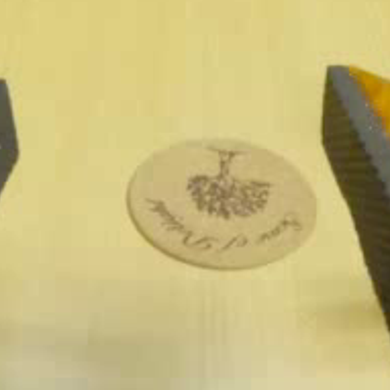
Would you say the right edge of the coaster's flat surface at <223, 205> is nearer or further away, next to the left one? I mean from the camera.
further away
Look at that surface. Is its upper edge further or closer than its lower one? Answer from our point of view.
further
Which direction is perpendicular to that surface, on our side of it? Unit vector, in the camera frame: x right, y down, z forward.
[0.19, -0.53, -0.83]
